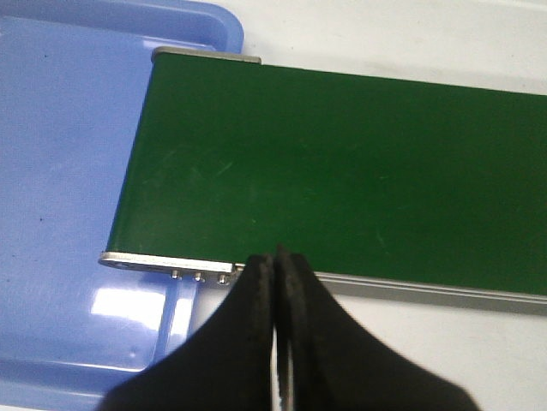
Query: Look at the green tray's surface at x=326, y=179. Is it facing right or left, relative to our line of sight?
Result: right
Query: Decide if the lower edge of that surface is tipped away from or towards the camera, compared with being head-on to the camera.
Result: towards
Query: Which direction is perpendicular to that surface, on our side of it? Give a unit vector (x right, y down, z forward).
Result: x=0.07, y=-0.35, z=-0.93
